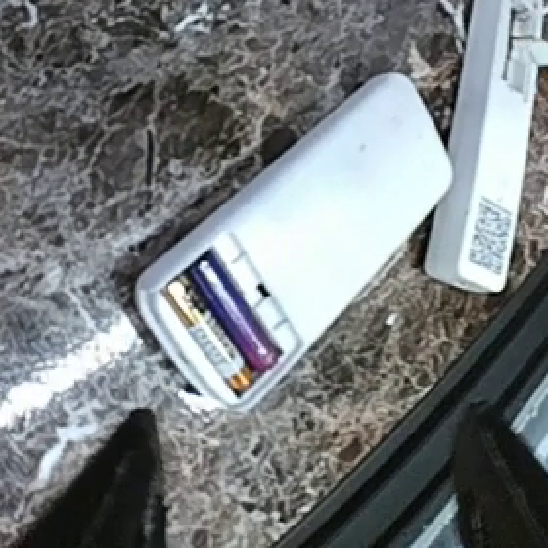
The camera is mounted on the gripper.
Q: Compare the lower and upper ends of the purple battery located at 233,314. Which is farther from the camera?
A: the lower end
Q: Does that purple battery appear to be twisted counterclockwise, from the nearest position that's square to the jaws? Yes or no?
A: yes
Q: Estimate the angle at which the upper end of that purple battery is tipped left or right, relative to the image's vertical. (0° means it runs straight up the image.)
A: 33° left
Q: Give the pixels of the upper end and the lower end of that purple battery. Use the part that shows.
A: 198,259 and 270,368
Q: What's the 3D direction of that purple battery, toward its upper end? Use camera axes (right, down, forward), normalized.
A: x=-0.48, y=-0.79, z=-0.39
